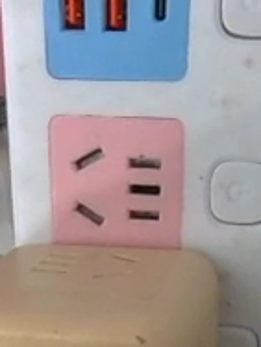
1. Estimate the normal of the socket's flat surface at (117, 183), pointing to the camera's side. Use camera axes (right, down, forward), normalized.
x=-0.25, y=0.14, z=-0.96
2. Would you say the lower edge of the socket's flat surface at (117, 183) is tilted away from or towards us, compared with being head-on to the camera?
away from us
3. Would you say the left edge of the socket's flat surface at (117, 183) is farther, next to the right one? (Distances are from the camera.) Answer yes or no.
yes
